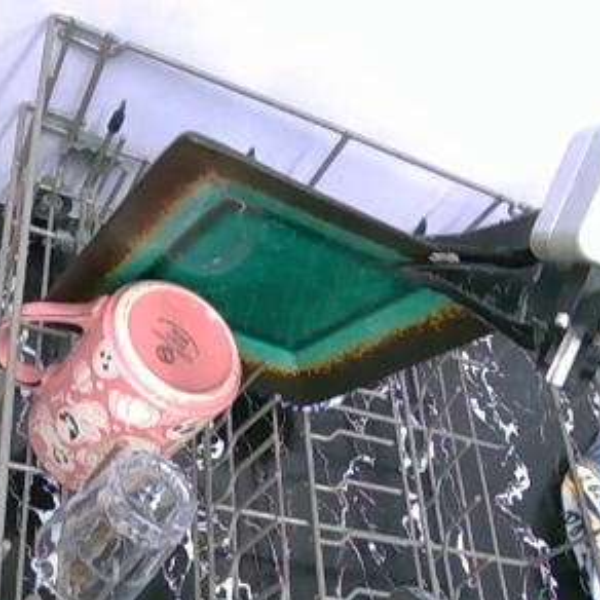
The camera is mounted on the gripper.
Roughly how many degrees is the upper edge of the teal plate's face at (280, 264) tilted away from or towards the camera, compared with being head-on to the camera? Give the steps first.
Normal (right, down, forward): (-0.11, 0.89, -0.45)
Result: towards the camera by 61 degrees

